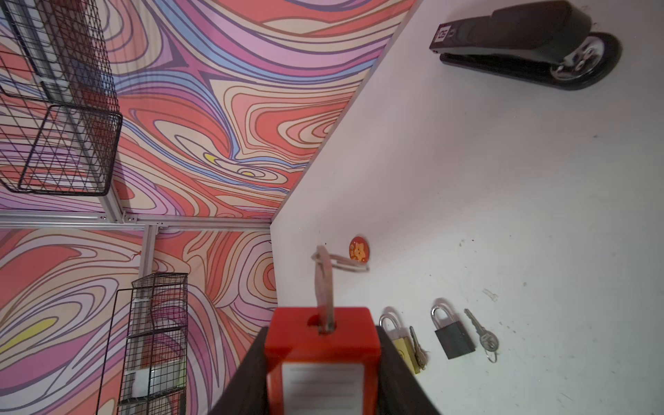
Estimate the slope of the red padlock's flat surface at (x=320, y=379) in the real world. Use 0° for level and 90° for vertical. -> 62°.
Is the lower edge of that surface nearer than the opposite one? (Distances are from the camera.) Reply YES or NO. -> NO
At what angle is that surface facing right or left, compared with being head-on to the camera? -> 1° right.
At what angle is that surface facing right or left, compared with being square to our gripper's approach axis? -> 1° left.
